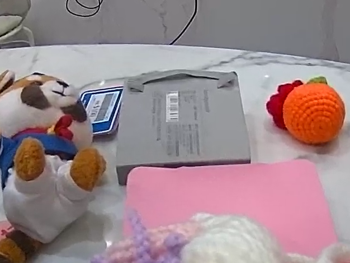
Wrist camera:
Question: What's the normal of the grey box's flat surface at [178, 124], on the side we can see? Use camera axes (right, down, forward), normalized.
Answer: [-0.04, -0.67, -0.74]

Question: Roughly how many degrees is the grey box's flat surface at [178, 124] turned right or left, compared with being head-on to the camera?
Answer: 3° left

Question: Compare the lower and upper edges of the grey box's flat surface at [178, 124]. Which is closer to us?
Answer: Lower

